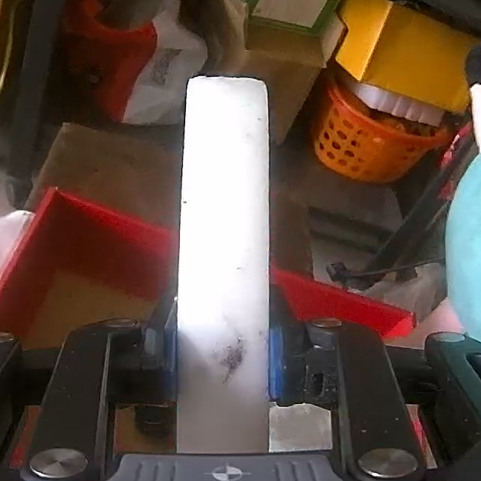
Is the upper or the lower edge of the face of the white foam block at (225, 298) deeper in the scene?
the upper edge
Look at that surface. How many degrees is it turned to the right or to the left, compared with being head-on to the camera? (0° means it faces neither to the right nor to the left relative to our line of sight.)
2 deg to the right
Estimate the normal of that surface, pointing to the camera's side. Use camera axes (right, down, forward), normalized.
(0.06, -0.30, -0.95)
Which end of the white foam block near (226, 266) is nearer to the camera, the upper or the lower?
the lower end
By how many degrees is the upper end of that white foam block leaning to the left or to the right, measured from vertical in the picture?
1 deg to the right
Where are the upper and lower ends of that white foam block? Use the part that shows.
(229, 77) and (223, 454)
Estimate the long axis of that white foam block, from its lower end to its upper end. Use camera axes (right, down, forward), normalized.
(0.00, -0.95, 0.30)
